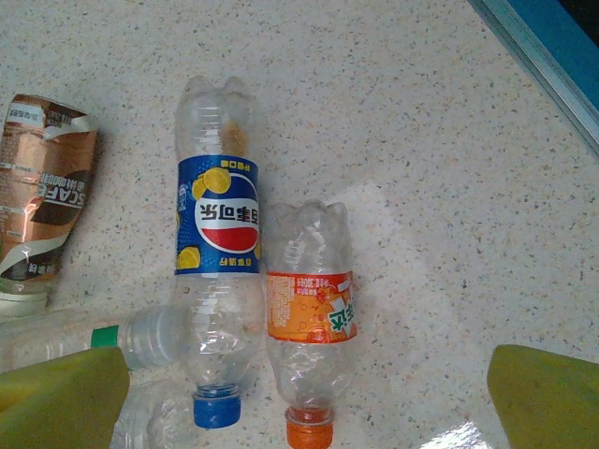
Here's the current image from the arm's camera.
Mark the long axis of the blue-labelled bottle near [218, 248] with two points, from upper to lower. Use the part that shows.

[214, 76] and [222, 427]

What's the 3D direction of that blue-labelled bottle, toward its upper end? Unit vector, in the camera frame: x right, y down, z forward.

[-0.05, -0.99, 0.11]

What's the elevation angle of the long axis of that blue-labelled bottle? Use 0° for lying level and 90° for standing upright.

5°.

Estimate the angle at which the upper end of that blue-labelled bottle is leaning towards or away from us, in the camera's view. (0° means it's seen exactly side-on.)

4° away from us.

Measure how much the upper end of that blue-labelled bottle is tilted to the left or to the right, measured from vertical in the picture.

1° to the left.

